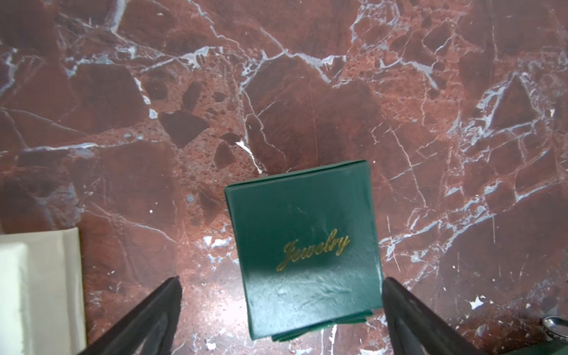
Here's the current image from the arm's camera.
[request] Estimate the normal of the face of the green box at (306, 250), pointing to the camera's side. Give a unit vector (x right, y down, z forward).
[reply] x=0.12, y=0.03, z=-0.99
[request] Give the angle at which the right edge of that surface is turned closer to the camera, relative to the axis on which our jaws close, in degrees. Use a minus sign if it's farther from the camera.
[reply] -7
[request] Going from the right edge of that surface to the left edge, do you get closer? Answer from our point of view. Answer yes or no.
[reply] yes
